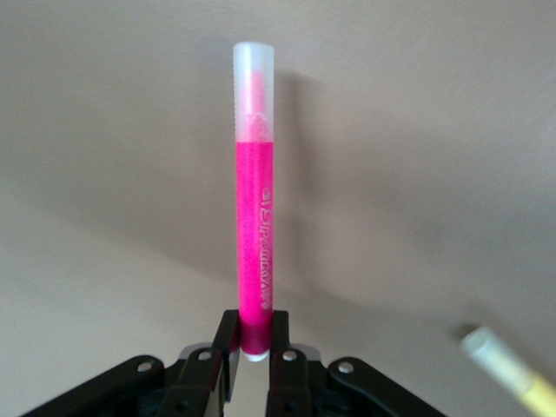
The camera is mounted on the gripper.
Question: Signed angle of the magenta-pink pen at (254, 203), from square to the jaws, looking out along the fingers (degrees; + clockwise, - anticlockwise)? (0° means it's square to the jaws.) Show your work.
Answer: Ends: lower (254, 361); upper (254, 42)
Axis, upper to lower (right, down, forward): x=-0.01, y=0.98, z=0.20
Fingers: x=0.00, y=-0.11, z=0.99
Result: 2

